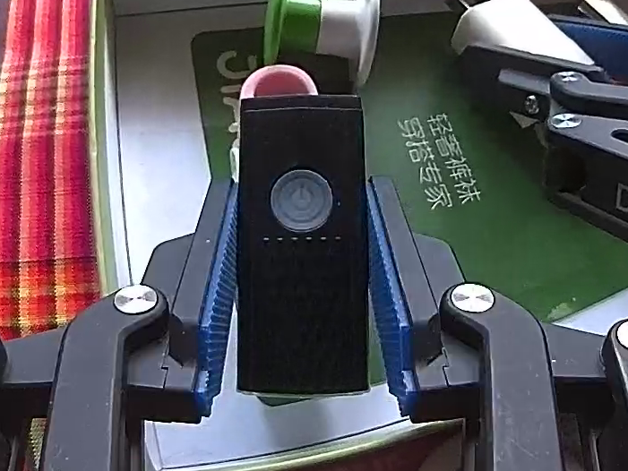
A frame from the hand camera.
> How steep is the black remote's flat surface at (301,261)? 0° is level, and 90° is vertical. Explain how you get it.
Normal (right, down, forward): [0.01, -0.13, -0.99]
Up: [0.15, -0.36, -0.92]
Result: 16 degrees.
